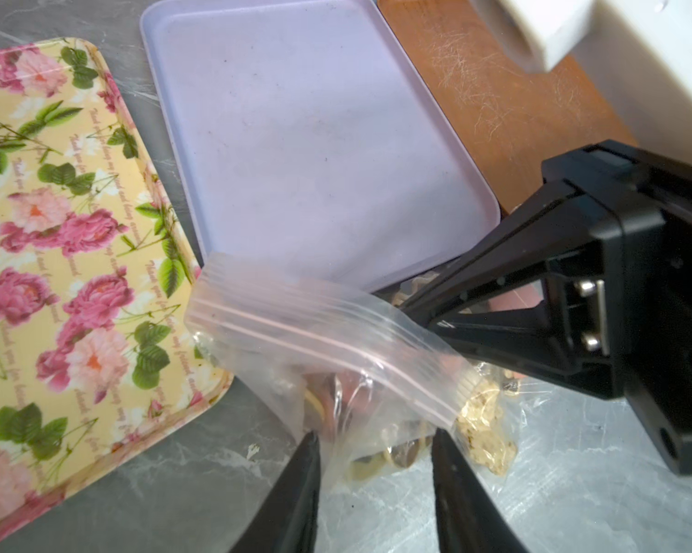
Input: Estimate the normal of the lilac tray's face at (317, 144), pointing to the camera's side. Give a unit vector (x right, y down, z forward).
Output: [0.07, -0.37, -0.93]
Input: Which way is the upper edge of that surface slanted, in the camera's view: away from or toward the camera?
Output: Away from the camera.
